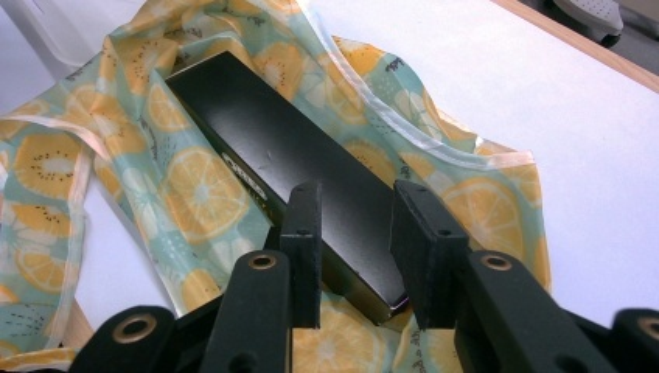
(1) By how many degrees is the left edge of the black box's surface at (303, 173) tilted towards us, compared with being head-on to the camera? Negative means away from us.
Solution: 2
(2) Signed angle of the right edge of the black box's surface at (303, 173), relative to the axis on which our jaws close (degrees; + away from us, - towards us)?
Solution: 4
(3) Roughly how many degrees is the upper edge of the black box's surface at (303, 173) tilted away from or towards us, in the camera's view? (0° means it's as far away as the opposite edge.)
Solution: 33 degrees away from us
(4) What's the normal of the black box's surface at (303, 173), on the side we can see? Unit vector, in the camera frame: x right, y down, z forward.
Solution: x=0.09, y=-0.51, z=-0.85
